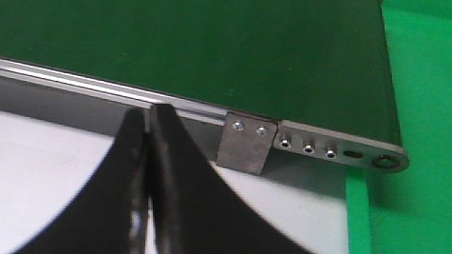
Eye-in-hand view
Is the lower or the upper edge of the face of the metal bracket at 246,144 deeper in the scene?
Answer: The lower edge
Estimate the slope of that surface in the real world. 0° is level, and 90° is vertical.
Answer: 89 degrees
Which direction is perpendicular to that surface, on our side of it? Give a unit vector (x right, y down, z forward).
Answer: (-0.12, 0.82, -0.56)
